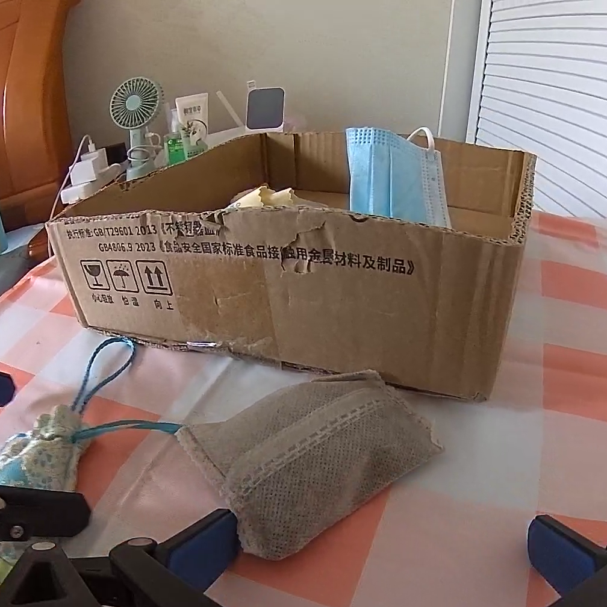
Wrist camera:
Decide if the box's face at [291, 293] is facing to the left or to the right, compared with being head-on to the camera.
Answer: Left
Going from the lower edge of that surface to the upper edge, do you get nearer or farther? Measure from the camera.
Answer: Nearer
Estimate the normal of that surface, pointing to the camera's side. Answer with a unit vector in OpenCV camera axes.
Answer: [-0.41, 0.49, -0.77]
